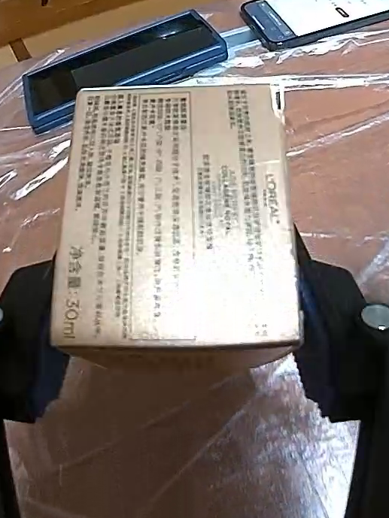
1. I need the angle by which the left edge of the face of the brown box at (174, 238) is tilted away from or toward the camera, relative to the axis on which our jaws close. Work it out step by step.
Normal (right, down, forward): x=0.01, y=-0.27, z=-0.96
Line between the fingertips: x=1.00, y=0.00, z=0.05
Result: Away from the camera by 2 degrees
